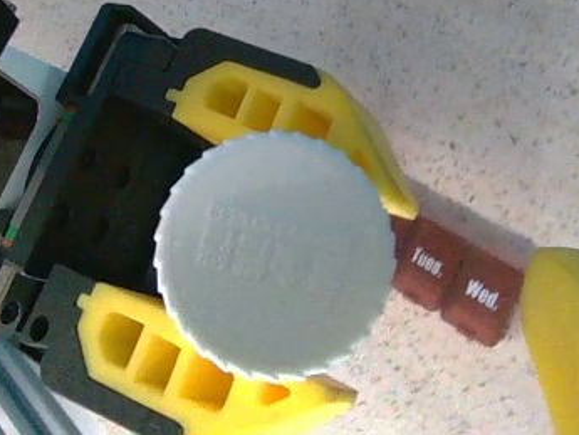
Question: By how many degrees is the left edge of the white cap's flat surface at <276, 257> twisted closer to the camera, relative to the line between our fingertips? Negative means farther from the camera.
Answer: -2

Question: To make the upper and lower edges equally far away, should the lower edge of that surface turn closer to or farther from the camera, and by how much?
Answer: 0°

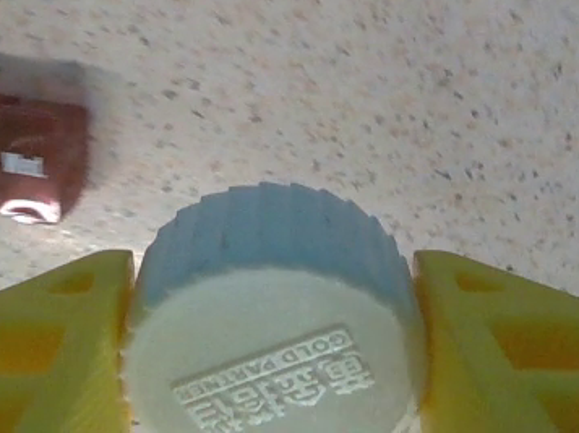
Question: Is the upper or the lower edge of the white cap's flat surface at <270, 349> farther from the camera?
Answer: lower

